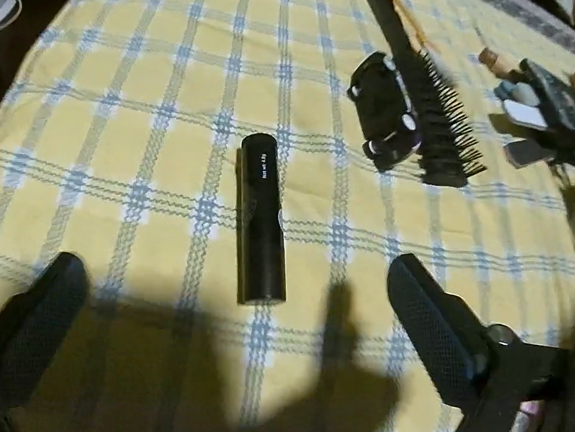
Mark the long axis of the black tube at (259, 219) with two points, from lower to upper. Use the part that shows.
(262, 304) and (255, 133)
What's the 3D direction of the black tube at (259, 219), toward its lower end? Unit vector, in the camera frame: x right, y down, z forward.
(0.07, 0.93, -0.35)
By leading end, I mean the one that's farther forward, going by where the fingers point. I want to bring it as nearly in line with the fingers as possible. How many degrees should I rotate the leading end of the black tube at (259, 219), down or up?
turn it down by 44 degrees
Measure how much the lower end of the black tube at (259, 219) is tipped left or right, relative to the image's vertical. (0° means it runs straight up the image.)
right by 2 degrees
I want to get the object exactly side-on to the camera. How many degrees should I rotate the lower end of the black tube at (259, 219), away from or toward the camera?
turn it away from the camera by 21 degrees
